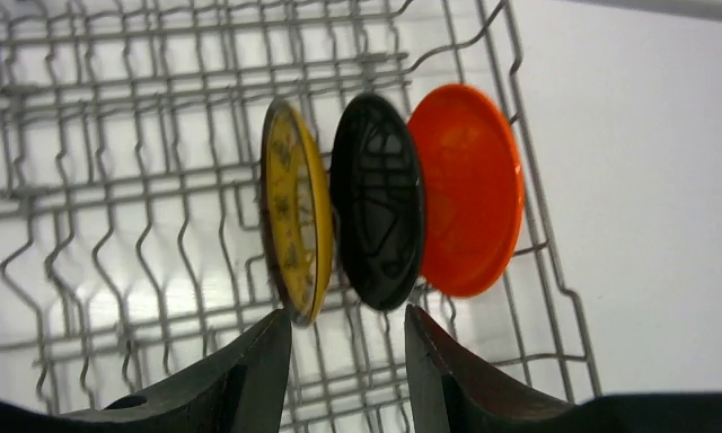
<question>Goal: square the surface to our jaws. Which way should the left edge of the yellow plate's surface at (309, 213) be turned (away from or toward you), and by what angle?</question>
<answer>turn it toward me by 68 deg</answer>
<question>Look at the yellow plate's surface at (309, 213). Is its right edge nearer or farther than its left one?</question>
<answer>nearer</answer>
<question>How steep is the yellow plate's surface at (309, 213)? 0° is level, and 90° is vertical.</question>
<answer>79 deg</answer>
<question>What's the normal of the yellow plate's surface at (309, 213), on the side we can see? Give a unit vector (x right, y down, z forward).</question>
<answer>(-0.93, 0.07, -0.36)</answer>
